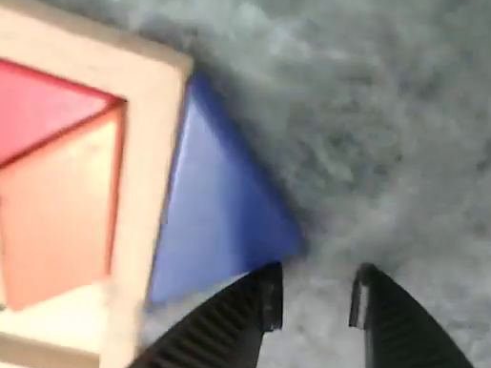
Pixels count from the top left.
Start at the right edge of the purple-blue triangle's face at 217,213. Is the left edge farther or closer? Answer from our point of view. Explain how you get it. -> Normal (right, down, forward): (-0.09, 0.55, -0.83)
Result: farther
